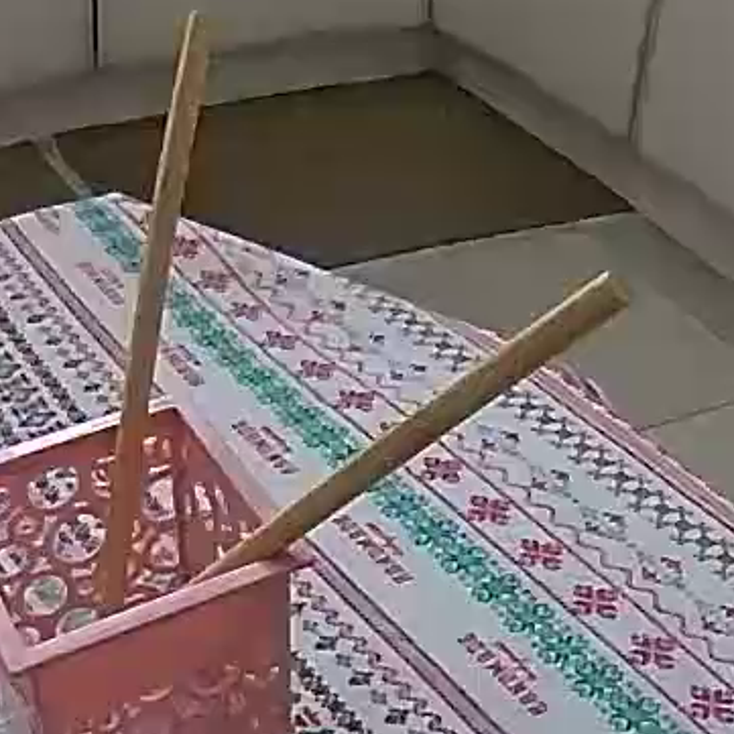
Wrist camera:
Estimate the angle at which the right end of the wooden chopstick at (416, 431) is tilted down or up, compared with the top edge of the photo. Up by 36 degrees
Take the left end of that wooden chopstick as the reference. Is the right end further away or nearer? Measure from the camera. Nearer
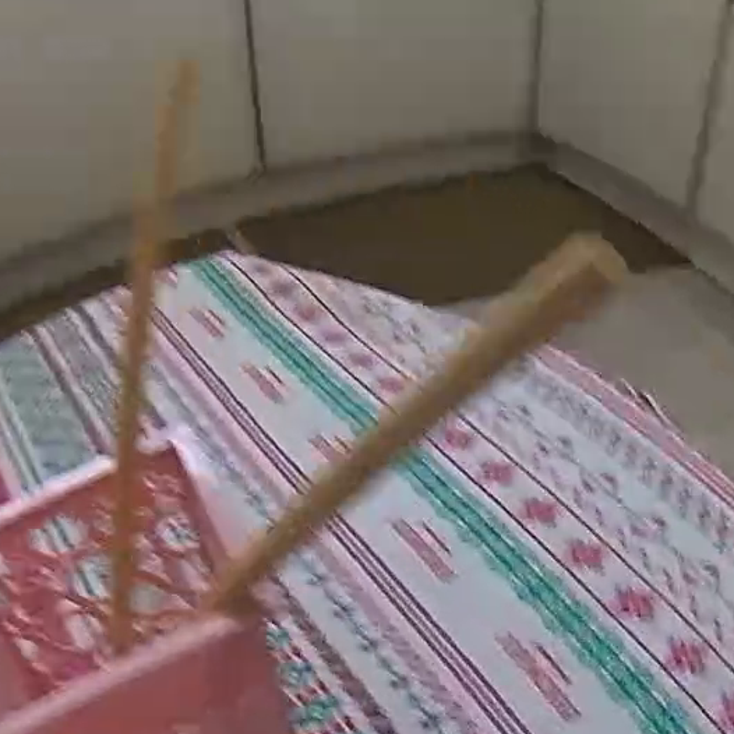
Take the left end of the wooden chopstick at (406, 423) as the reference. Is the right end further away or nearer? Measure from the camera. Nearer
